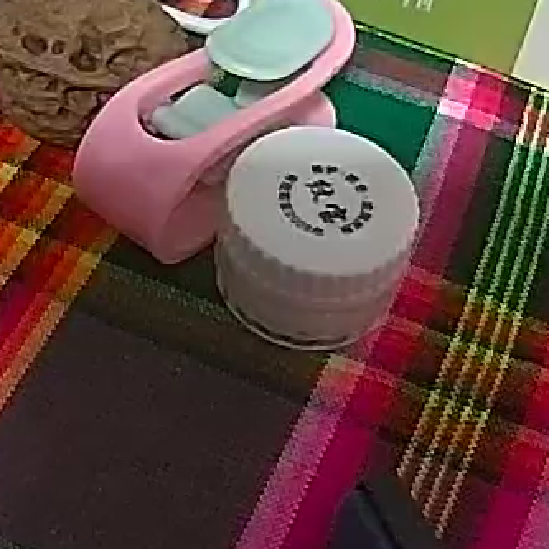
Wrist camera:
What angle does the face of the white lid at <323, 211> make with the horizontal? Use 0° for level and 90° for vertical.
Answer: 3°.
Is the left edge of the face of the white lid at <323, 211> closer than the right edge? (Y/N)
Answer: Y
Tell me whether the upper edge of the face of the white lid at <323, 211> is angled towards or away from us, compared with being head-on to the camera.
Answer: Away.
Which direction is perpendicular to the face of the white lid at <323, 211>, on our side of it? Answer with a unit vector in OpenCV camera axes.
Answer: x=0.12, y=-0.54, z=-0.83
